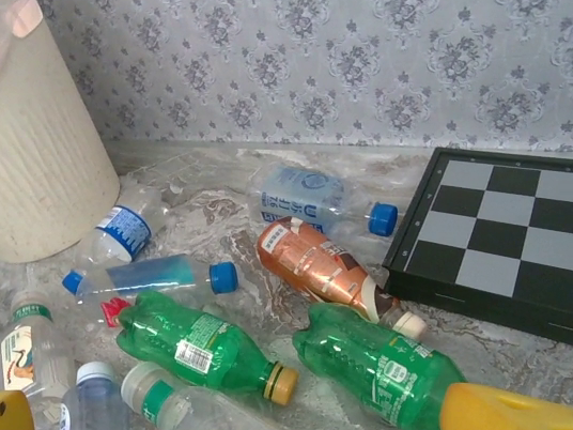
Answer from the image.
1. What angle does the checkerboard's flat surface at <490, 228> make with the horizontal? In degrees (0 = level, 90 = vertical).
0 degrees
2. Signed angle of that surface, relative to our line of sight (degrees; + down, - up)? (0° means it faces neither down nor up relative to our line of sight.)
-46
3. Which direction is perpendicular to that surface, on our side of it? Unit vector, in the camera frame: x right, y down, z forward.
[-0.18, -0.73, -0.66]
